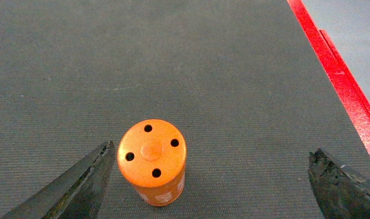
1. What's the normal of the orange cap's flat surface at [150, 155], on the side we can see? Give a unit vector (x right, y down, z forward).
(-0.01, -0.44, -0.90)
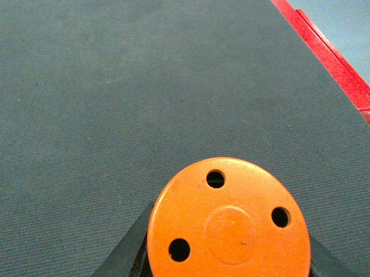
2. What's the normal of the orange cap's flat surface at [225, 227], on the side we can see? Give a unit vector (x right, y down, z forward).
(0.00, -0.39, -0.92)
